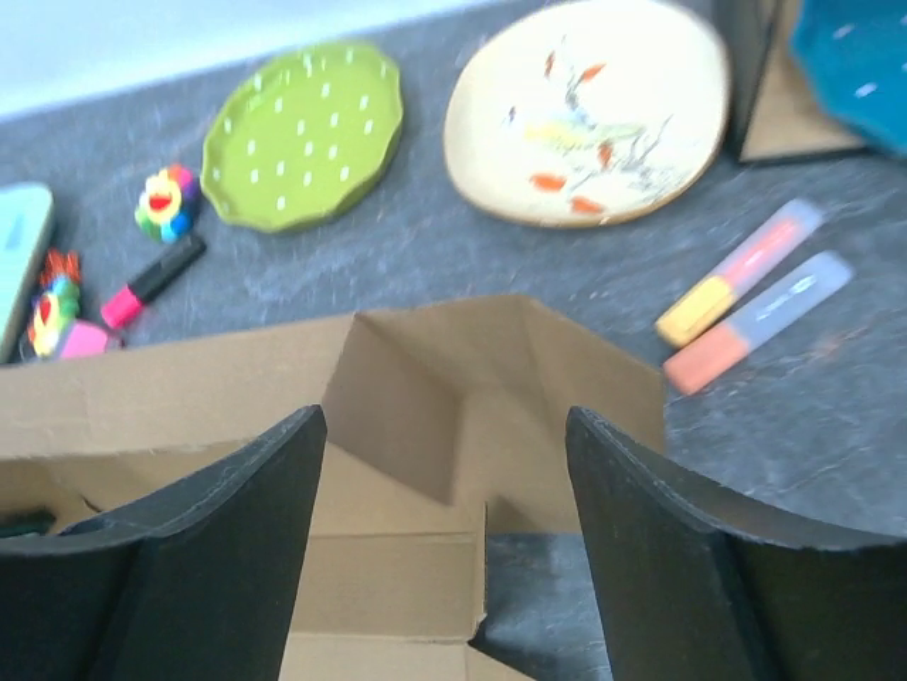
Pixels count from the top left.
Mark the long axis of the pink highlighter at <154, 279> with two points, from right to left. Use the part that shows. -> <200, 238> and <105, 323>
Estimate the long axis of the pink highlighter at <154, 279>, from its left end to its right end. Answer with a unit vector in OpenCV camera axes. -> (0.74, -0.68, 0.05)
